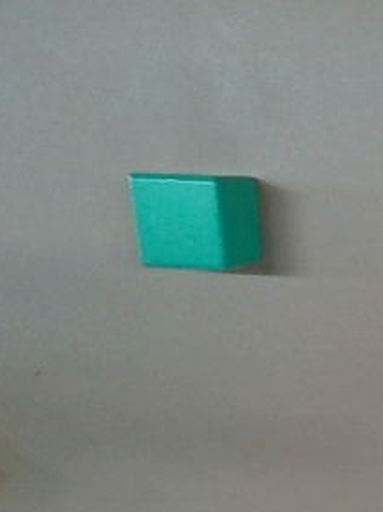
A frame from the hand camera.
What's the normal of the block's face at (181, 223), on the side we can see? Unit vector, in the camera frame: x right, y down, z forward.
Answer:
[-0.46, 0.15, -0.88]
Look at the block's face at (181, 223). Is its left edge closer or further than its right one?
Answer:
further
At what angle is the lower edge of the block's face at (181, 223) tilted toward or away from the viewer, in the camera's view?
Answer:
7° away from the viewer
